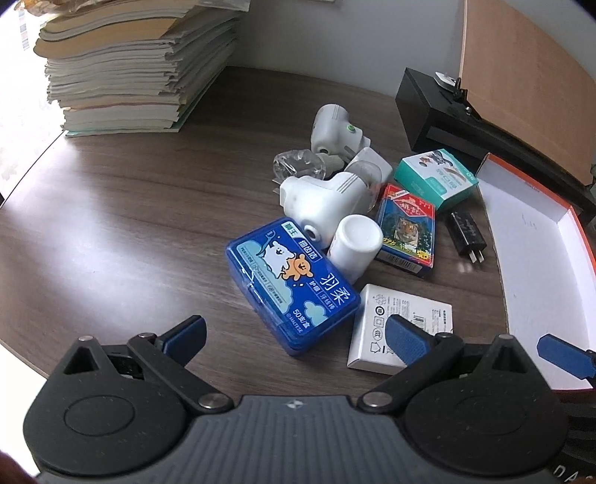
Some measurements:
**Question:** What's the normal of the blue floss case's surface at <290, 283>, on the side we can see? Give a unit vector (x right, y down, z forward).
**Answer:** x=0.10, y=-0.57, z=-0.82

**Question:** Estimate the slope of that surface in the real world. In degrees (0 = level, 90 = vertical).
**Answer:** 2 deg.

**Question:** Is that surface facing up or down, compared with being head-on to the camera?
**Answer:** Up.

